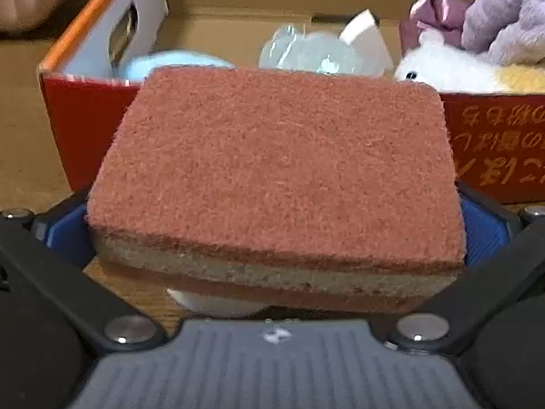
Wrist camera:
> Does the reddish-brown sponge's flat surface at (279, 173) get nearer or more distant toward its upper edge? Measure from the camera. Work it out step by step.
Normal (right, down, forward): x=0.03, y=-0.59, z=-0.81
Result: More distant
